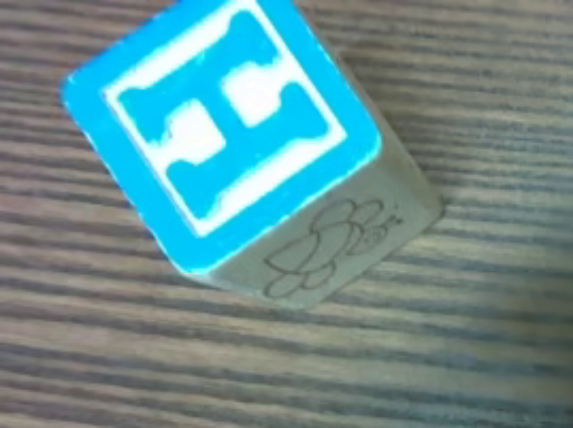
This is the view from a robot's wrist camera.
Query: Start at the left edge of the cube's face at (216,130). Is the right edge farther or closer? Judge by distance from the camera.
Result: Closer.
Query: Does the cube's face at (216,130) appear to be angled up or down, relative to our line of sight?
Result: Up.
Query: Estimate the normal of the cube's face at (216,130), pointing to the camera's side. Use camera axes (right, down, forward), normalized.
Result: (-0.42, -0.23, -0.88)
